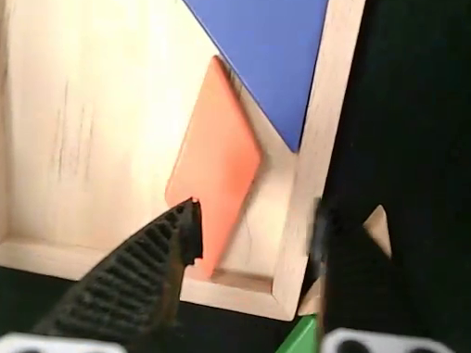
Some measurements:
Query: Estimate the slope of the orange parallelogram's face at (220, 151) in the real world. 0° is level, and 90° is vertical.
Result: 5 deg
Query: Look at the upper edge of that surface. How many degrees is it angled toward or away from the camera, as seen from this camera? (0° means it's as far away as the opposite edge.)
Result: Toward the camera by 18 deg
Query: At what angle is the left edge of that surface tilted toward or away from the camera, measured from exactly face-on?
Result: Away from the camera by 14 deg
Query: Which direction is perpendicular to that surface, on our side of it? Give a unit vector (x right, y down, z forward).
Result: [-0.20, 0.35, -0.91]
